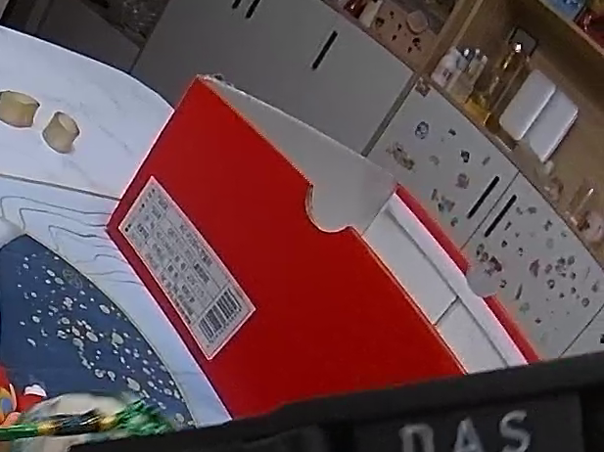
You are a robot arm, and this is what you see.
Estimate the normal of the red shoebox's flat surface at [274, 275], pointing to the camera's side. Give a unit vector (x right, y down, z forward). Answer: (-0.50, -0.14, -0.86)
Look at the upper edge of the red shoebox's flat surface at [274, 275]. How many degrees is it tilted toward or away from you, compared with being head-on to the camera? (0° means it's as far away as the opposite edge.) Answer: 6° away
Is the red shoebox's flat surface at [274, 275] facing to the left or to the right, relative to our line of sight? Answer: left
